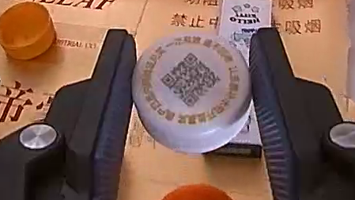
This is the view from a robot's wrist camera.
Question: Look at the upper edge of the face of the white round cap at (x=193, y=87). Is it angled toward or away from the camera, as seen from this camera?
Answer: Away from the camera.

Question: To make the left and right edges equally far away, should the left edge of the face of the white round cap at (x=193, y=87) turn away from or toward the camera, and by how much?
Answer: Turn it 2° toward the camera.

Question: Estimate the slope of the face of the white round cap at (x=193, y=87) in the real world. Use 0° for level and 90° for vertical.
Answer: 9°.

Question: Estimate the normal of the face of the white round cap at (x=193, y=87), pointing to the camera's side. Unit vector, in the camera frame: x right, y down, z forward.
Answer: (-0.06, -0.34, -0.94)

